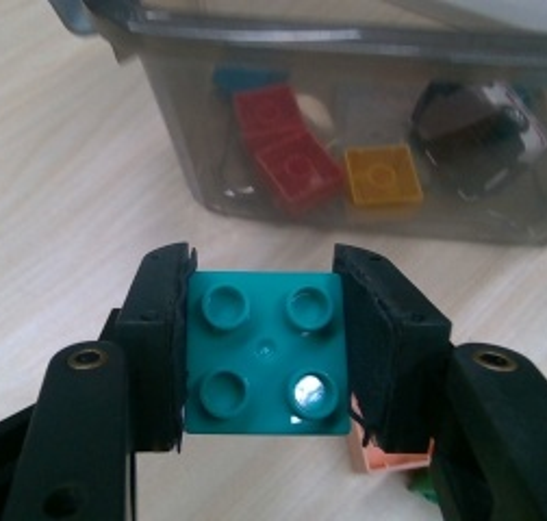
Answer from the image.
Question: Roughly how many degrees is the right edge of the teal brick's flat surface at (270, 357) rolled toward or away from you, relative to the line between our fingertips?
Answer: Away by 2°

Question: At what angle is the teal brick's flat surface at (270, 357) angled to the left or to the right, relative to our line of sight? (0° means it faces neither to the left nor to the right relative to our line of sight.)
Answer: Right by 8°

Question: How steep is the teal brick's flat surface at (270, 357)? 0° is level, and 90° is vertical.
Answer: 11°

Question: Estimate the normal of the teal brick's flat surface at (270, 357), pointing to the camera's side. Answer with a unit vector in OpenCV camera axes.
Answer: [0.14, -0.26, -0.96]

